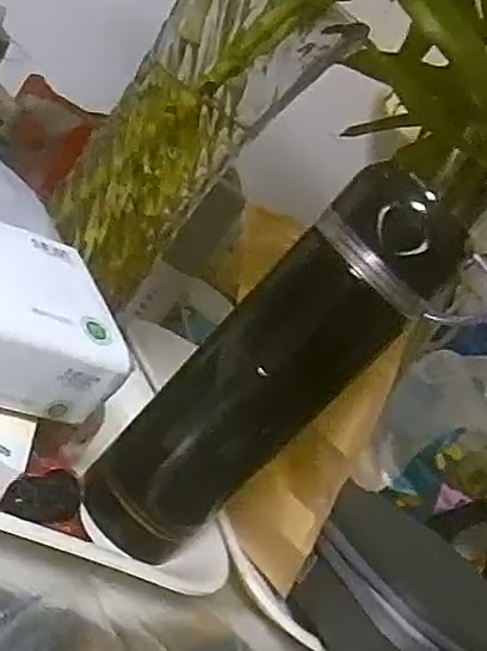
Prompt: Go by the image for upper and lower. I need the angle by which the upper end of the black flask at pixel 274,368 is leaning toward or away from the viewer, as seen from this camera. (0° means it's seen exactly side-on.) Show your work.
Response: Ends: upper 438,196; lower 103,541
Axis, lower to upper (right, down, forward): x=0.66, y=-0.71, z=-0.22
Result: Toward by 15 deg

